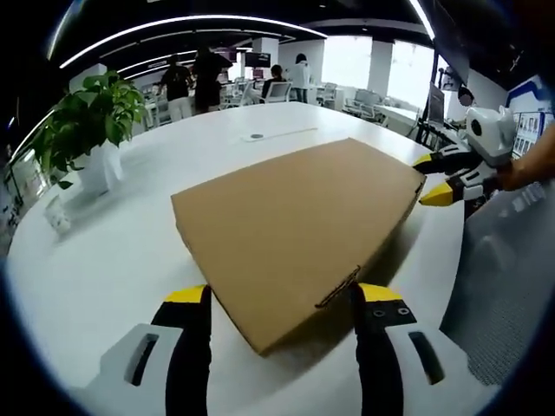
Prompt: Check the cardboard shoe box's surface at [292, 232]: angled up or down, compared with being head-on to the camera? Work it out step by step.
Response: Normal (right, down, forward): [0.05, -0.73, -0.68]
Result: Up.

